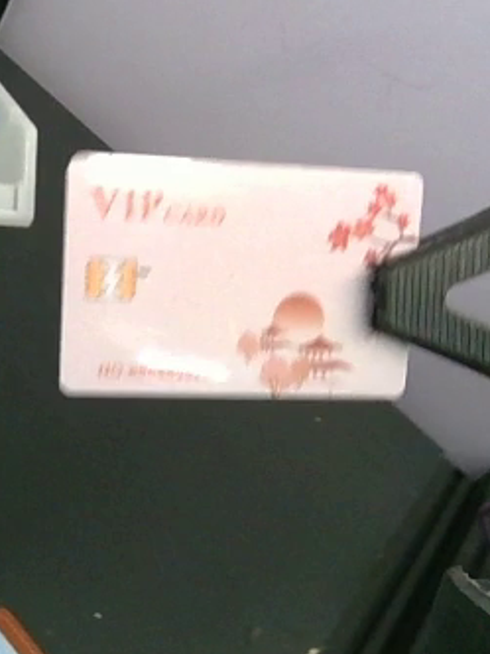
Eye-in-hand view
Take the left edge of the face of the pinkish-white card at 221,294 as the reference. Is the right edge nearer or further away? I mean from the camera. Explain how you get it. Normal (right, down, forward): (0.35, 0.08, -0.93)
Result: Further away
